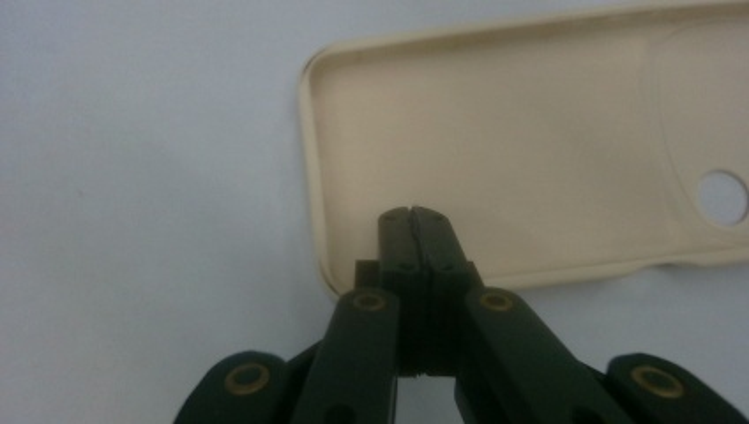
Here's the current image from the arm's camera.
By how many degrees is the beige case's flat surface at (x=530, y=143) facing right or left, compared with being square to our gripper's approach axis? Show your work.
Normal (right, down, forward): x=-0.05, y=-0.11, z=-0.99
Fingers: x=-0.01, y=-0.31, z=0.95
Result: left by 3°
